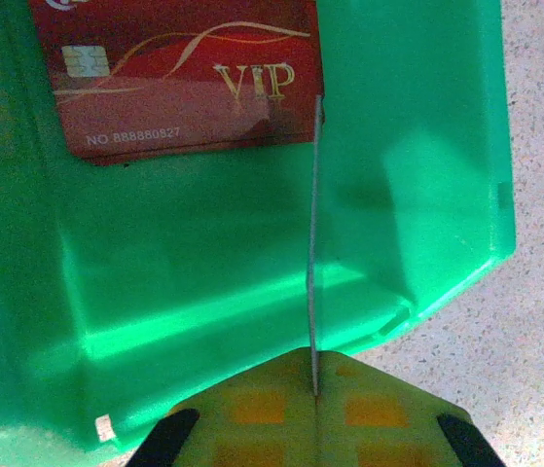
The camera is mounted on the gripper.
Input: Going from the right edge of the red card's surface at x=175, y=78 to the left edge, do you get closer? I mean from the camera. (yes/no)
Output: yes
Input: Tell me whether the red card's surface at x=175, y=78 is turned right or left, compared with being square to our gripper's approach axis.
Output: right
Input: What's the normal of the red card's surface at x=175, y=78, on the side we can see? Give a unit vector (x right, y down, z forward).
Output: [0.36, 0.12, -0.92]
